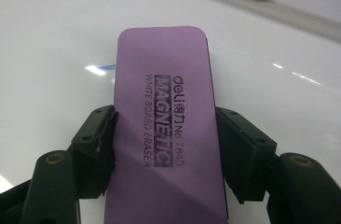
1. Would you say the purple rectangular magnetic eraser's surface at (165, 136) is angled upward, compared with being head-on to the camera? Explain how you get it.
Normal (right, down, forward): (0.06, -0.27, -0.96)
Result: Yes
